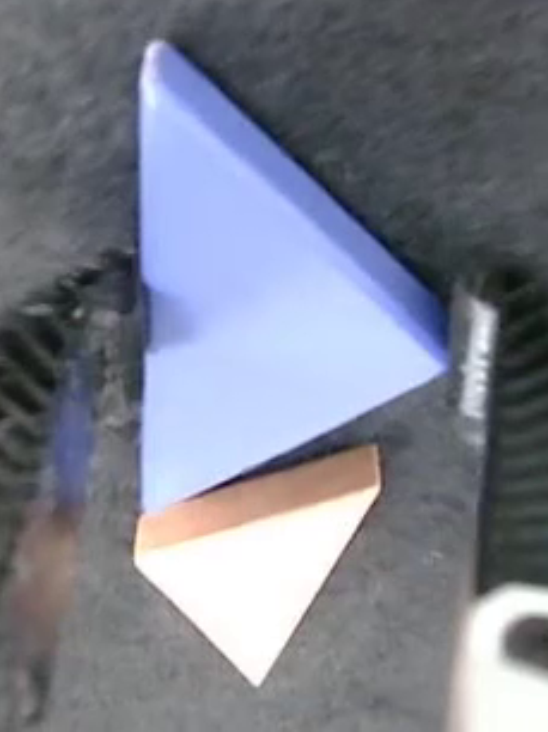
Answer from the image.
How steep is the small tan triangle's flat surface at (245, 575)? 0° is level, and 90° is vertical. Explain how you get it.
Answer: Normal (right, down, forward): x=-0.03, y=0.70, z=-0.71
Up: x=-0.05, y=0.74, z=-0.67
Result: 3°
